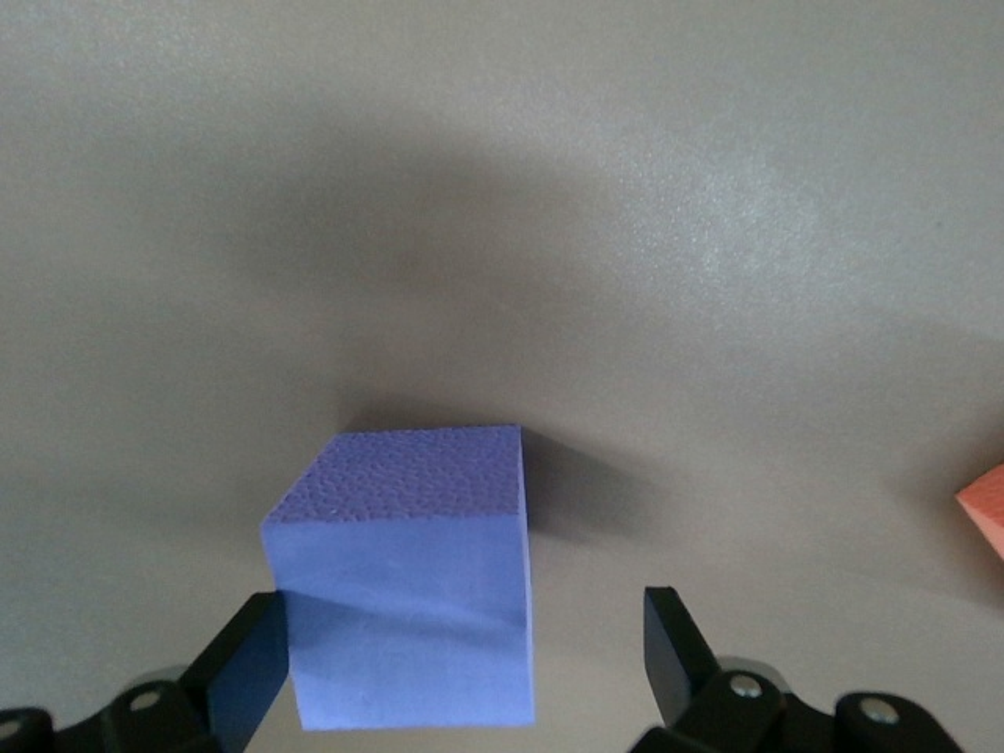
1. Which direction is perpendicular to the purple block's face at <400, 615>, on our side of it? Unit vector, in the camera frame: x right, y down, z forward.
x=-0.04, y=0.25, z=-0.97
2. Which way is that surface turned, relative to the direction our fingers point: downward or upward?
downward
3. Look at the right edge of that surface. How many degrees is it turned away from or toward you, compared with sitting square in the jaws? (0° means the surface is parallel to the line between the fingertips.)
toward me by 2 degrees
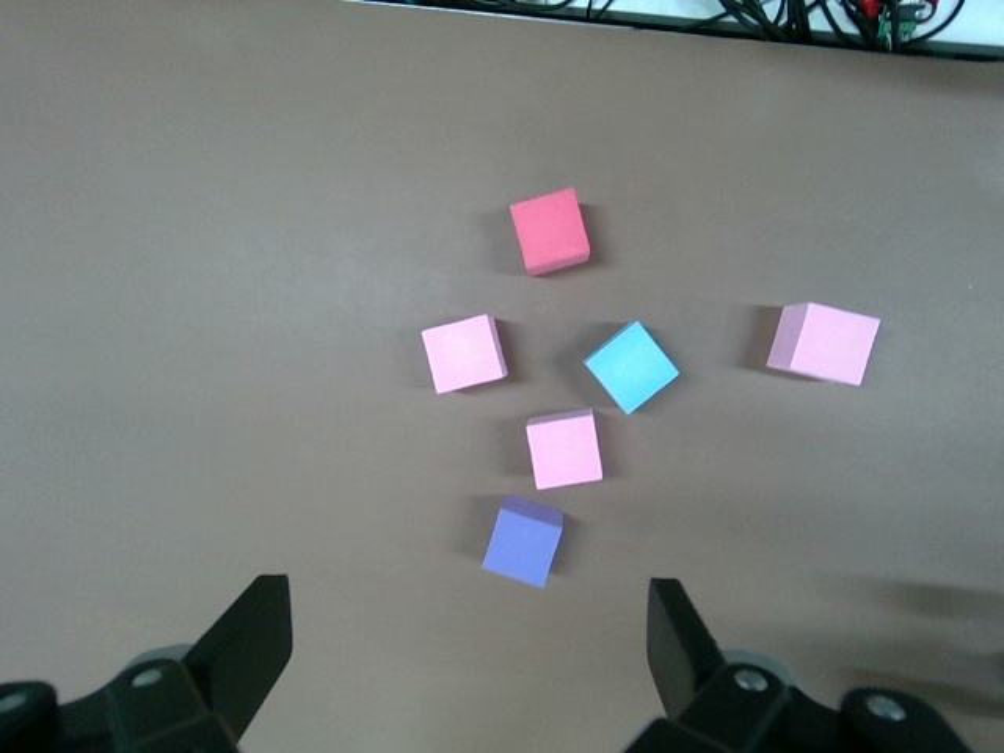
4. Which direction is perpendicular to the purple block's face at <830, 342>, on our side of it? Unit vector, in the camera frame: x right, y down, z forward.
x=-0.10, y=0.05, z=-0.99
